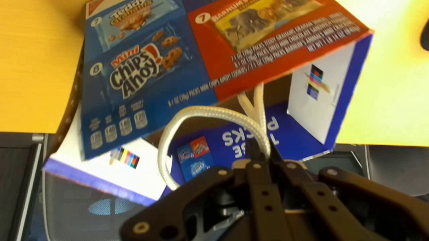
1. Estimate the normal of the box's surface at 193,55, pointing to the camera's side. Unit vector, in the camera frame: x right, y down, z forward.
x=-0.30, y=-0.43, z=-0.85
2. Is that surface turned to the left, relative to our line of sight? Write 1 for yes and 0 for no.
1
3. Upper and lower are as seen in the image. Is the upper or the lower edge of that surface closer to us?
lower
